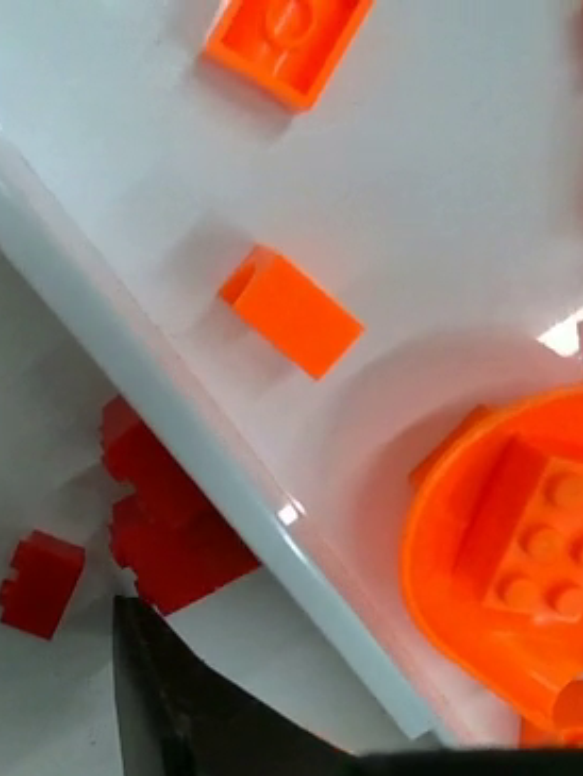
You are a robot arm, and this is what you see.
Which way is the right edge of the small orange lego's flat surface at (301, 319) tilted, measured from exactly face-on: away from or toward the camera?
Away from the camera
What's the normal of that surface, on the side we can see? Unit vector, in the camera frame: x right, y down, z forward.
(0.15, 0.20, -0.97)
